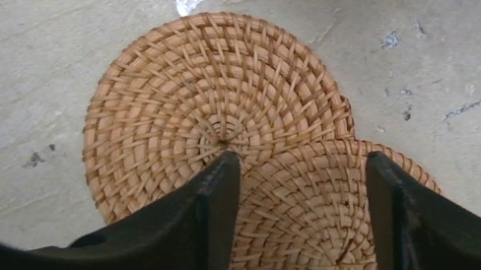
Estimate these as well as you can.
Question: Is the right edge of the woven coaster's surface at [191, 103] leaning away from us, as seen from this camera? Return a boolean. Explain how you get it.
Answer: Normal (right, down, forward): x=-0.09, y=0.04, z=-1.00
Result: False

